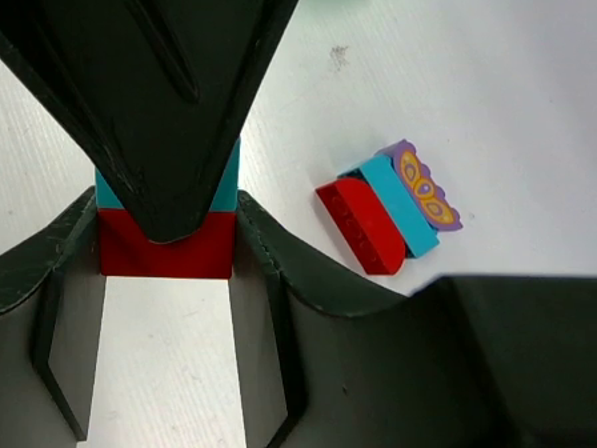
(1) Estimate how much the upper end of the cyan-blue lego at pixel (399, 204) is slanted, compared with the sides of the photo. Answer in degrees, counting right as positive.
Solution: -32
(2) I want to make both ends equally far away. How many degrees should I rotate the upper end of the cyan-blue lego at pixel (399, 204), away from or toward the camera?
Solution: turn it away from the camera by 9 degrees
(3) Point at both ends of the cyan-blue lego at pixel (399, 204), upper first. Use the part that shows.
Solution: (371, 159) and (429, 251)
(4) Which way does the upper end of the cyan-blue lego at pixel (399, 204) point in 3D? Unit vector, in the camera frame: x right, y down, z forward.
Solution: (-0.50, -0.86, -0.10)
